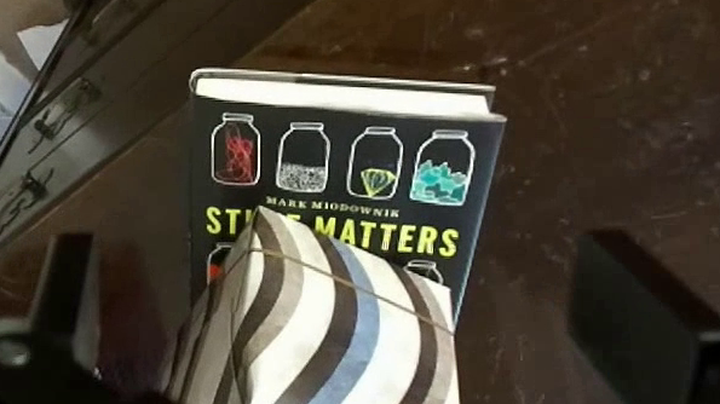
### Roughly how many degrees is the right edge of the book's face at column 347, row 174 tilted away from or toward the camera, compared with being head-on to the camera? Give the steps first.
Normal (right, down, forward): [-0.04, 0.59, -0.81]
Result: Toward the camera by 3°

